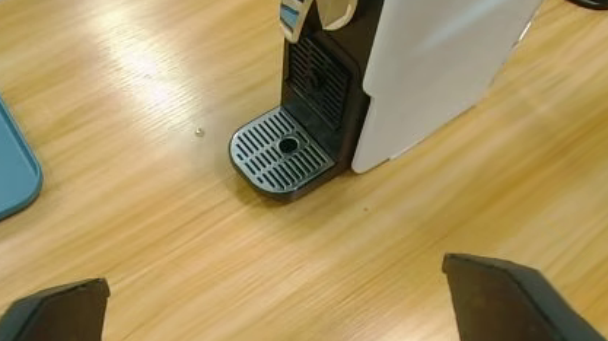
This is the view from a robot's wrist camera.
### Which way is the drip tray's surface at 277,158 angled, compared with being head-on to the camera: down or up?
up

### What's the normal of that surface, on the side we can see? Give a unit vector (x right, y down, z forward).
[0.12, -0.59, -0.80]

